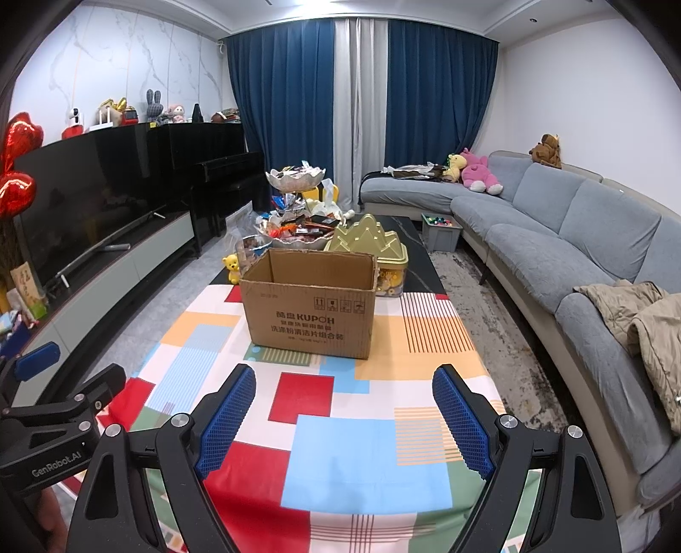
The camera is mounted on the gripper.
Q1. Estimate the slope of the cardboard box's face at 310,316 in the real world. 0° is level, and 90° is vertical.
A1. 89°

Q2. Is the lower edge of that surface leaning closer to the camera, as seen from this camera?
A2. no

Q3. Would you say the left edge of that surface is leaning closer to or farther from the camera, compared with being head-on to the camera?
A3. farther from the camera

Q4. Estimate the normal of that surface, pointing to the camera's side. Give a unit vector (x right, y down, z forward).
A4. (-0.16, 0.48, -0.86)

